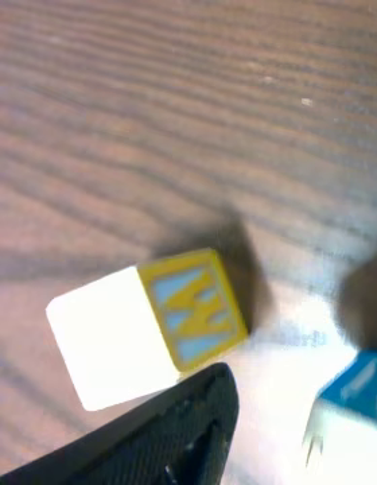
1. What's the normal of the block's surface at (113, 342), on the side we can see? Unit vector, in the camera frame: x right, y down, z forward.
[-0.62, 0.14, -0.77]
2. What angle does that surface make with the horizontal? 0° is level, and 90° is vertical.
4 deg
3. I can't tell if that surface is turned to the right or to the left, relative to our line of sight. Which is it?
to the left
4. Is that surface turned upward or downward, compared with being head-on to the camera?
downward
